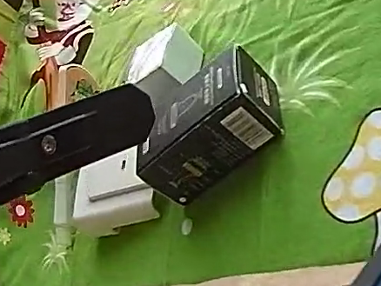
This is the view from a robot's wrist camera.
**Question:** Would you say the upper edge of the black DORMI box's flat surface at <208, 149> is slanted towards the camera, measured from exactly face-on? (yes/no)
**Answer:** Yes.

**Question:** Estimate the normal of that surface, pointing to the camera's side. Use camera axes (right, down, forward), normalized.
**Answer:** [-0.01, 0.72, -0.70]

